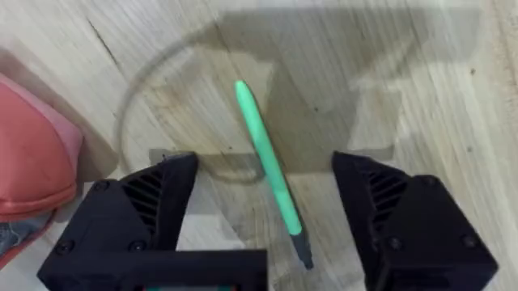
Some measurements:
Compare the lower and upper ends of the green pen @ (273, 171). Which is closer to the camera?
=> The upper end
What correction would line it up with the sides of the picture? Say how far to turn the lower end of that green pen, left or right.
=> Turn it left by 21 deg
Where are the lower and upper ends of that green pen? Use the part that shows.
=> (310, 268) and (238, 80)
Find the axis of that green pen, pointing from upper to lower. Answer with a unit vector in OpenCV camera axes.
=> [0.35, 0.90, 0.26]
